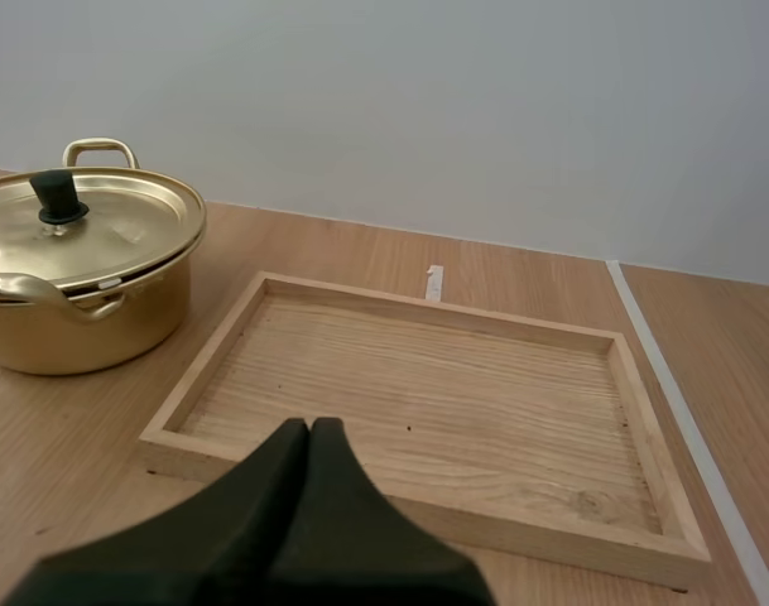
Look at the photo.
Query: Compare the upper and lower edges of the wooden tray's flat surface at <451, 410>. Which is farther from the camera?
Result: Upper.
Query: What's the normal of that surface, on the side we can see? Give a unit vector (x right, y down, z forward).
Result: x=0.09, y=-0.81, z=-0.58
